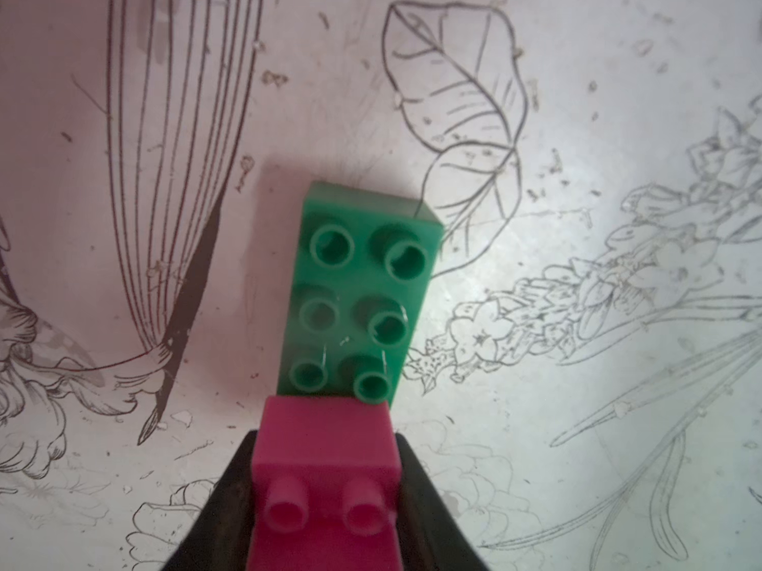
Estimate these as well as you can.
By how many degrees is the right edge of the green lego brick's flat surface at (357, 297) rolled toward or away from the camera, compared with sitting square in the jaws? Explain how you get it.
Normal (right, down, forward): [0.09, 0.40, -0.91]
Line between the fingertips: [0.99, -0.01, 0.15]
Result: toward by 3 deg
